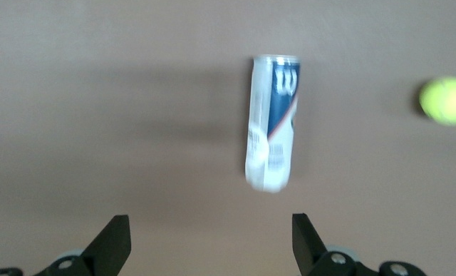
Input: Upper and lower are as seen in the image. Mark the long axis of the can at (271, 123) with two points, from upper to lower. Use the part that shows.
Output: (278, 55) and (265, 191)
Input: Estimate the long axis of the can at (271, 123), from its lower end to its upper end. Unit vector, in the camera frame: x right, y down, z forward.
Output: [0.06, -0.95, -0.29]
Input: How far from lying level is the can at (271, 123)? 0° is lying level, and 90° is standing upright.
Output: 0°.
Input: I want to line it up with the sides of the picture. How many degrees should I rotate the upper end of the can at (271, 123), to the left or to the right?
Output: Turn it to the left by 6°.
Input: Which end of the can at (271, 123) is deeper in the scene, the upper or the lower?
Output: The lower end.
